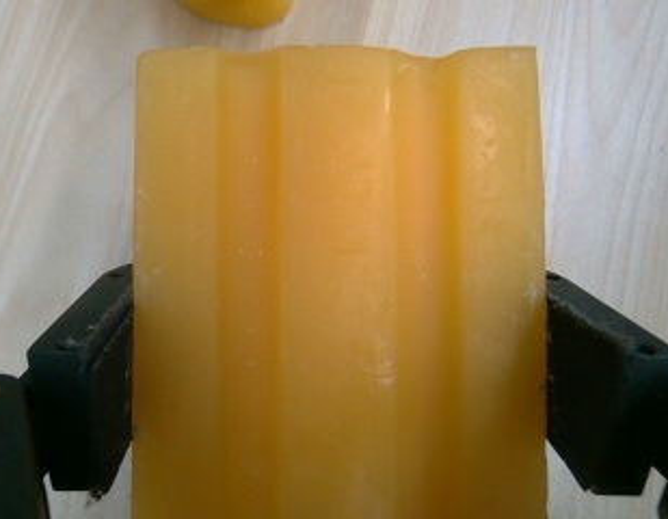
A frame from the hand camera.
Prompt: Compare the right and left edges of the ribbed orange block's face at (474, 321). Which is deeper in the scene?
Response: The right edge.

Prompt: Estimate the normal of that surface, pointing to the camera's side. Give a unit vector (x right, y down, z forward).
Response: (0.09, -0.05, -0.99)

